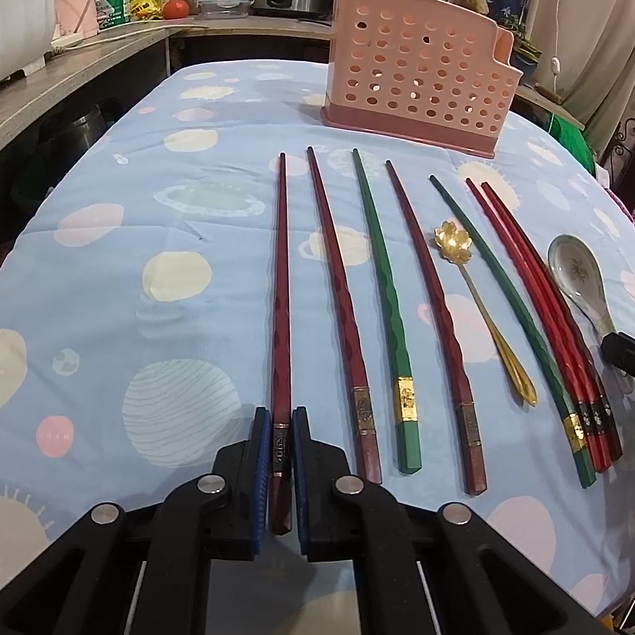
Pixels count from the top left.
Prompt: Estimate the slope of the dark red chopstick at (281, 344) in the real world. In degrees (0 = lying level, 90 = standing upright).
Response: 1 degree

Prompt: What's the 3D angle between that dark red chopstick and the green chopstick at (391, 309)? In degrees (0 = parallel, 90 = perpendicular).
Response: 2 degrees

